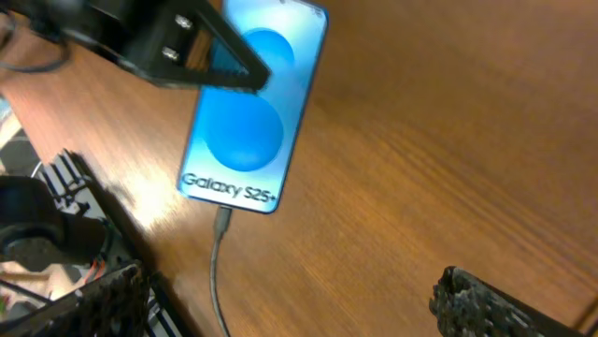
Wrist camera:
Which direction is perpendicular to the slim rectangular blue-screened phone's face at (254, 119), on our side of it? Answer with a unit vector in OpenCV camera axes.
(0.17, 0.13, -0.98)
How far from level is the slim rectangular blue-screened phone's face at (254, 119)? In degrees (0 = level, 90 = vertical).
38 deg
